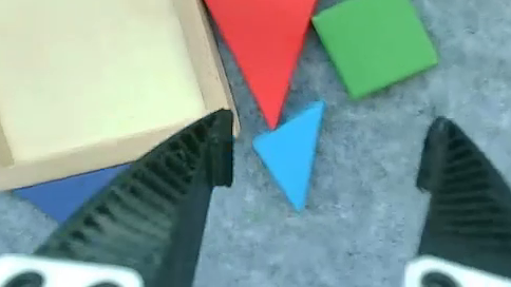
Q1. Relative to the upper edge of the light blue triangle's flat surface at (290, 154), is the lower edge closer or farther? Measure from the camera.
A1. farther

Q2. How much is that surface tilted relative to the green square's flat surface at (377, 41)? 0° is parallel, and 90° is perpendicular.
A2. 3°

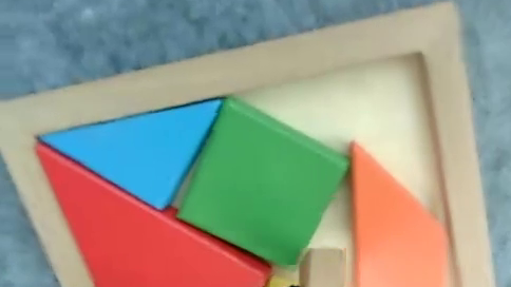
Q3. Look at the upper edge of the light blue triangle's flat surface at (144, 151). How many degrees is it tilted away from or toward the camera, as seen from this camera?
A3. toward by 9°

